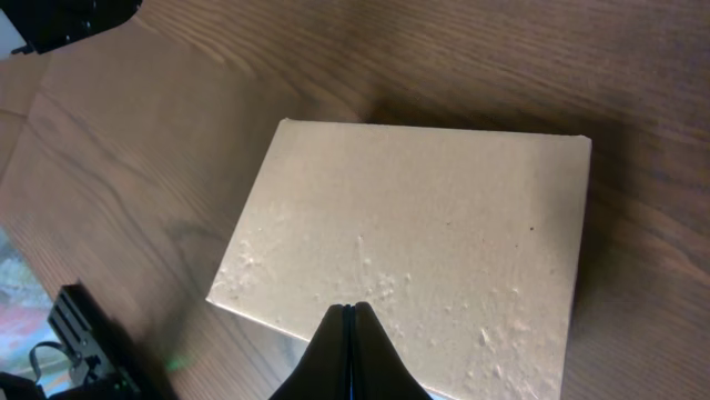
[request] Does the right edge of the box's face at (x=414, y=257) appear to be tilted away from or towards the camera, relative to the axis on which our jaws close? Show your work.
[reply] Normal (right, down, forward): [-0.46, -0.34, -0.82]
Line between the fingertips: [1.00, 0.01, 0.00]
Result: Towards
